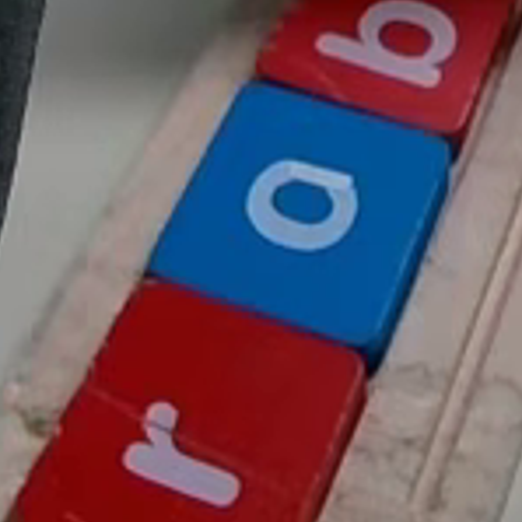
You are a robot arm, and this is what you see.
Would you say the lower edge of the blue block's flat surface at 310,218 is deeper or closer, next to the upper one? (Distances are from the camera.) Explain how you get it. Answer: Normal (right, down, forward): [-0.07, -0.49, -0.87]
Result: closer
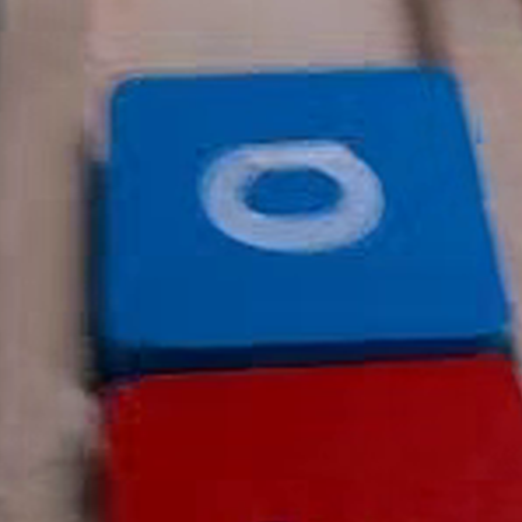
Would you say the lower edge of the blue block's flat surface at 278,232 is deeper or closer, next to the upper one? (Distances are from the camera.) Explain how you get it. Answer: Normal (right, down, forward): [0.02, -0.68, -0.74]
Result: closer
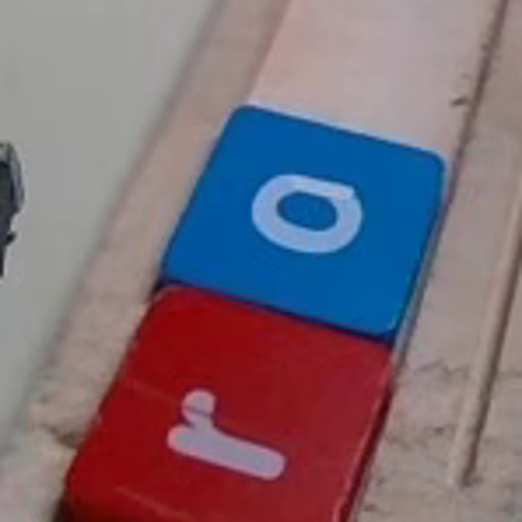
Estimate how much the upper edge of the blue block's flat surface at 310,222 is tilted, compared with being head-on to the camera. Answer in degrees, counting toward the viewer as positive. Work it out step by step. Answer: Normal (right, down, forward): [0.01, -0.58, -0.82]
Result: -37
